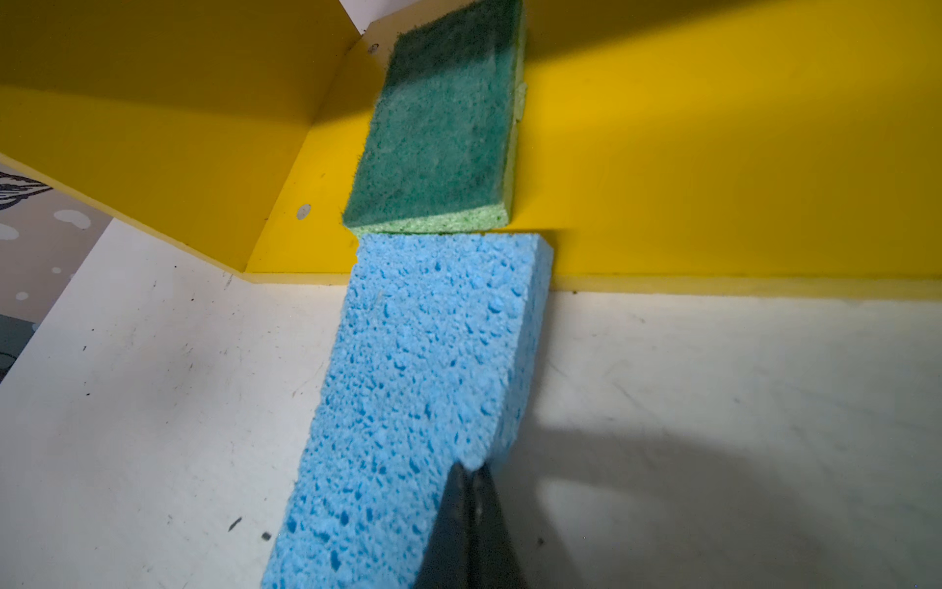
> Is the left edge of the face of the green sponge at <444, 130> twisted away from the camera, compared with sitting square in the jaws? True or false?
True
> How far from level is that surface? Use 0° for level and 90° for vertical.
1 deg
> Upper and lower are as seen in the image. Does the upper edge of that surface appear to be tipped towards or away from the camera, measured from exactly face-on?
Away from the camera
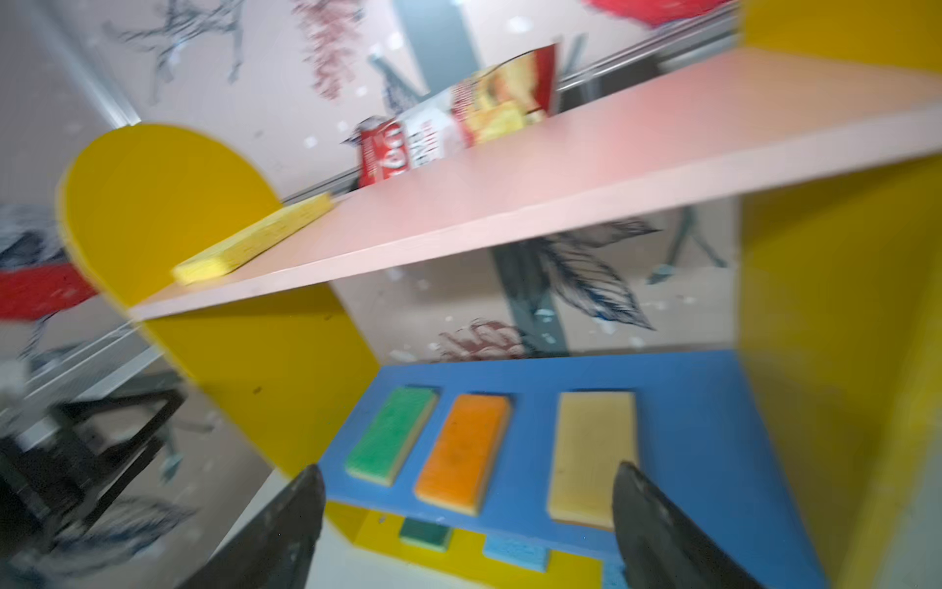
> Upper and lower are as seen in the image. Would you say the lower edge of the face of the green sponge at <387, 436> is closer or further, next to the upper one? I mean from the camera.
Closer
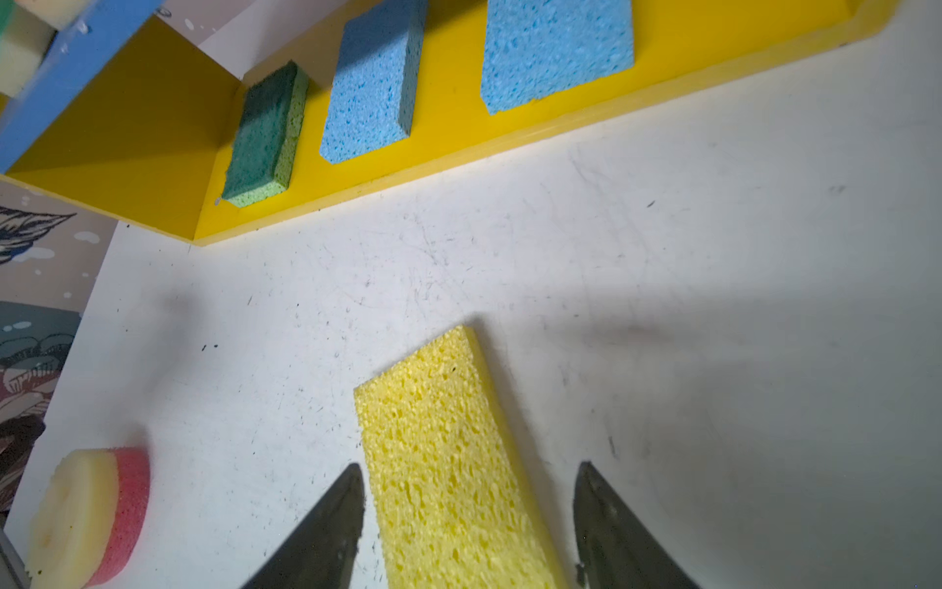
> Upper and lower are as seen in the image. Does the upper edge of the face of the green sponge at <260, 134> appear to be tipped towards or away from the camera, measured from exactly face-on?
Away from the camera
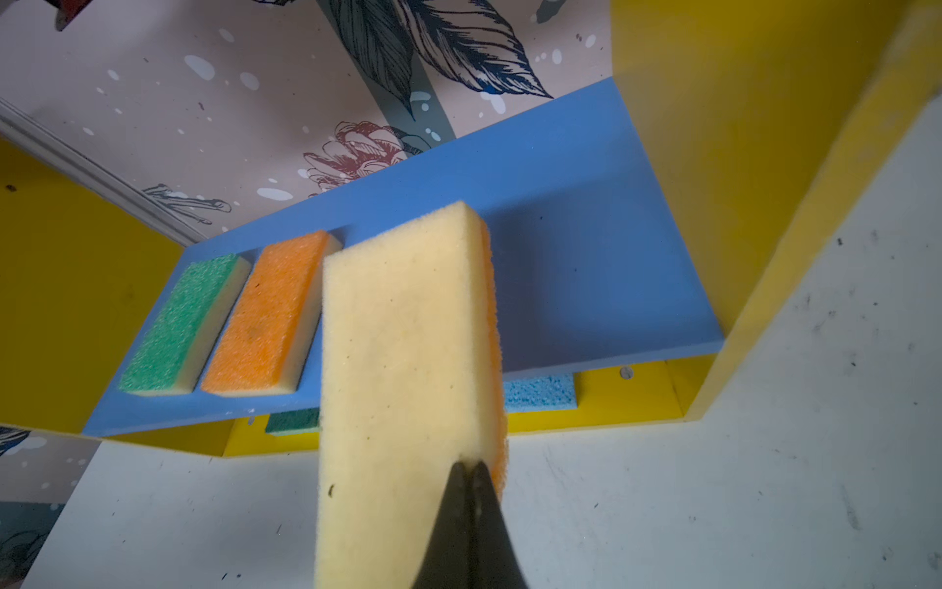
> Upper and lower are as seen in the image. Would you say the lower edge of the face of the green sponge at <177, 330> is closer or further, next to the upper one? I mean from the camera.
Closer
